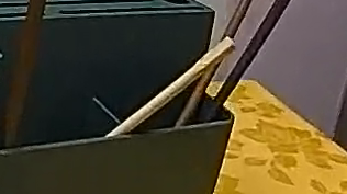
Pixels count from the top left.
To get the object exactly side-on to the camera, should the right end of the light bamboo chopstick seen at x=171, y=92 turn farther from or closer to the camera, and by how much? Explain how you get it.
Ends: right x=233, y=42; left x=108, y=141
Axis, left to right (right, down, forward): x=0.78, y=-0.59, z=-0.18
Result: turn it 10 degrees farther from the camera
